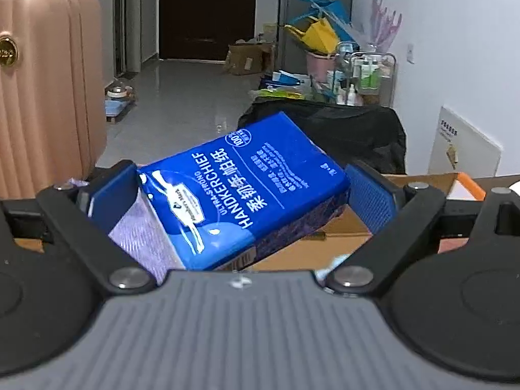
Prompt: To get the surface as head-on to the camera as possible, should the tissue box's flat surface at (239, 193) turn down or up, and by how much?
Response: turn it 34° down

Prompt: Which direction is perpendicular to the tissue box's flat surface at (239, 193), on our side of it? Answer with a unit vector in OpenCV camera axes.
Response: (0.02, -0.56, -0.83)

